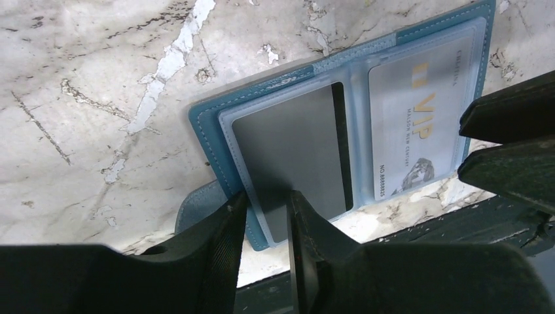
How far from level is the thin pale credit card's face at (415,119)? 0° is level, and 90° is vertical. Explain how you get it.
Normal (right, down, forward): (0.29, 0.48, -0.83)
Up: (0.30, 0.50, -0.81)
Result: 1 degree.
